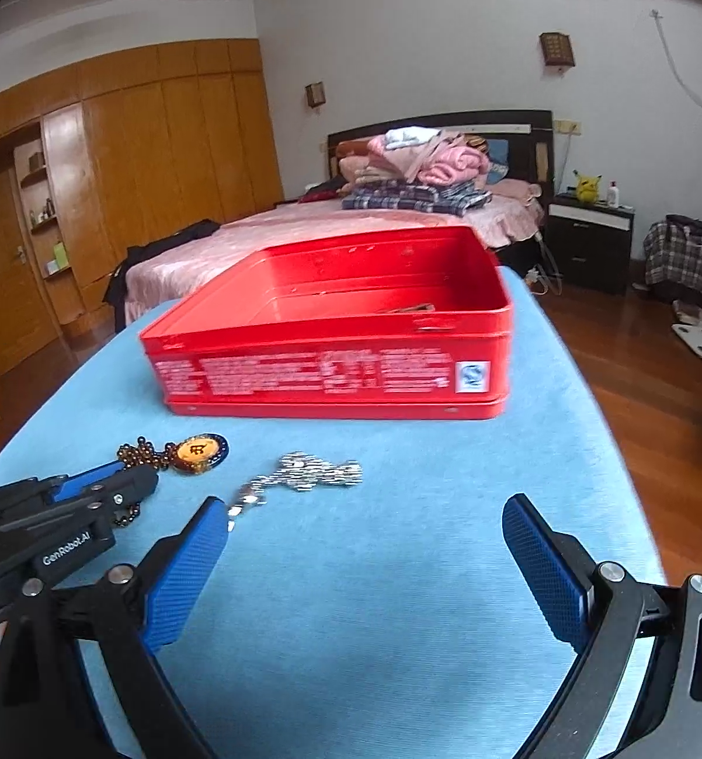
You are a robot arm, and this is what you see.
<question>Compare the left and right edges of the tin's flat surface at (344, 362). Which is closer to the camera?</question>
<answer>right</answer>
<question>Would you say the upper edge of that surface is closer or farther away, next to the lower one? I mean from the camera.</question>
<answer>closer</answer>
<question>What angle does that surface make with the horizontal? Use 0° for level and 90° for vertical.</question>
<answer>90°</answer>
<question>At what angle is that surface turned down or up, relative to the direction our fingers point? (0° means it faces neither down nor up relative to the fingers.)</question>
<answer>23° down</answer>
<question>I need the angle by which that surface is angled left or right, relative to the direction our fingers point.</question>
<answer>11° left</answer>
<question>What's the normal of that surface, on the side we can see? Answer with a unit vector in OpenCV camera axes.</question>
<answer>(-0.21, 0.56, -0.80)</answer>
